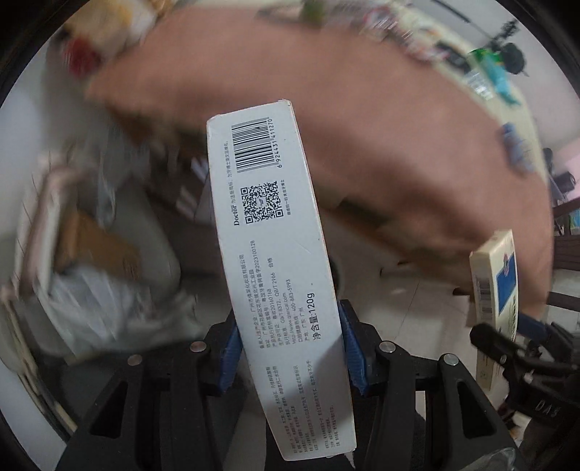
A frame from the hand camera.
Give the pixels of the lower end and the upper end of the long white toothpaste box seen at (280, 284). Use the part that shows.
(319, 459) and (249, 105)

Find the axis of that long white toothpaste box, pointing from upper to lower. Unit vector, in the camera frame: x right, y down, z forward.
[0.19, 0.98, -0.11]

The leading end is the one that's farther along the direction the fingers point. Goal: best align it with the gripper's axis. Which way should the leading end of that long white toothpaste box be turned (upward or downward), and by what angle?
turn it downward by 71 deg

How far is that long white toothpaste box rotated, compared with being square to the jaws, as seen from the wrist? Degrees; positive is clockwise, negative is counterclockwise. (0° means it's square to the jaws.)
-12

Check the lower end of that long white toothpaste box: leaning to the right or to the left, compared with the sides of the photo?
to the right

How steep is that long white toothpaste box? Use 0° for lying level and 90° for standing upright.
3 deg

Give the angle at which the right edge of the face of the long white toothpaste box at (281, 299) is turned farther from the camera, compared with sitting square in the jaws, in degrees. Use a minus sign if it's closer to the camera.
1

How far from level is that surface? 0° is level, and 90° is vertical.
3 deg

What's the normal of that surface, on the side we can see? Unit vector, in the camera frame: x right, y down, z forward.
[0.02, -0.12, -0.99]

